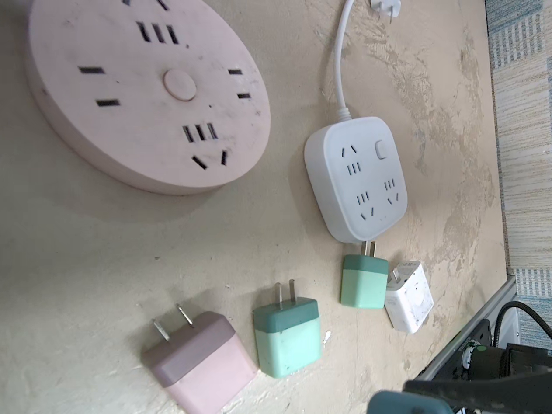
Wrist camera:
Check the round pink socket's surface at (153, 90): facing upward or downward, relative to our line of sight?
Up.

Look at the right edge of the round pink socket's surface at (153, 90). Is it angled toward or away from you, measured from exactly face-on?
Away.

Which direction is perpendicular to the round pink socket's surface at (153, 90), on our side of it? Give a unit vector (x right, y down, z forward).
x=0.48, y=-0.11, z=-0.87

